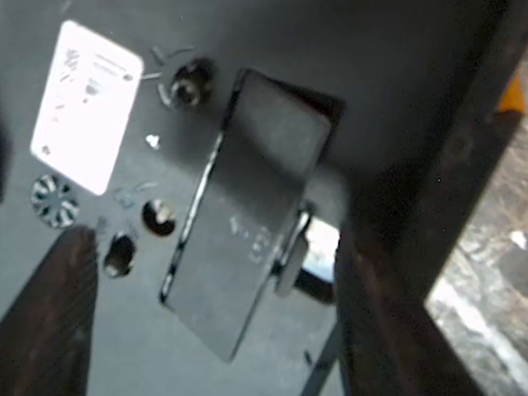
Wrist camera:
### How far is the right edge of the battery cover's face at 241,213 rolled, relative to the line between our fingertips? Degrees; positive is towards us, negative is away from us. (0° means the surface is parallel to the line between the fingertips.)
21

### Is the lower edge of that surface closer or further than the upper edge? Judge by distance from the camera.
further

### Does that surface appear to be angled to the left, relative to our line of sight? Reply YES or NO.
YES

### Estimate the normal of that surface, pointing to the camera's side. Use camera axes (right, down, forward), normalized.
(-0.28, 0.52, -0.80)

